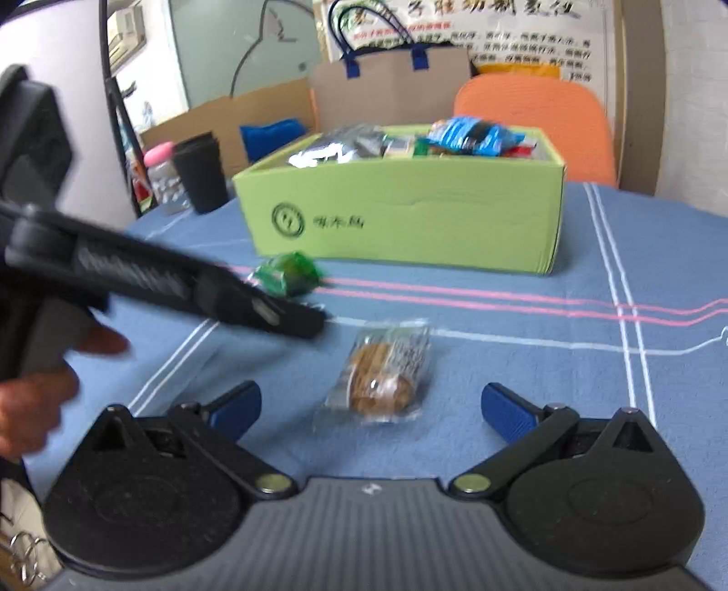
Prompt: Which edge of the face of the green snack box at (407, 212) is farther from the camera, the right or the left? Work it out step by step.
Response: Normal (right, down, forward): (-0.35, 0.59, -0.73)
Result: The left edge

